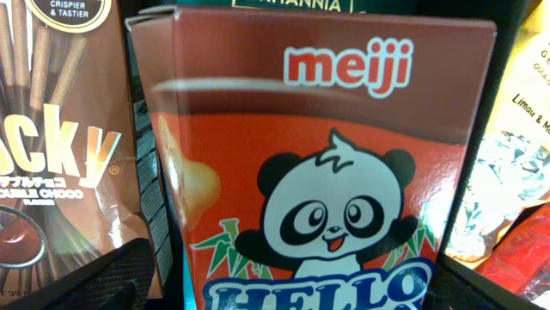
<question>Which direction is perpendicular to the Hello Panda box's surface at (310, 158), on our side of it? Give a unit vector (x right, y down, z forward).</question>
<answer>(0.15, 0.34, -0.93)</answer>
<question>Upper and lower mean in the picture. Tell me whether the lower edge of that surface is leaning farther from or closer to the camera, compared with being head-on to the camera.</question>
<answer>Farther from the camera</answer>
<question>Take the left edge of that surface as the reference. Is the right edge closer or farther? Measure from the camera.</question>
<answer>Farther</answer>
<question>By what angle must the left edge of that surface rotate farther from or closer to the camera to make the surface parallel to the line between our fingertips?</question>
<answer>Turn it 9 deg farther from the camera</answer>
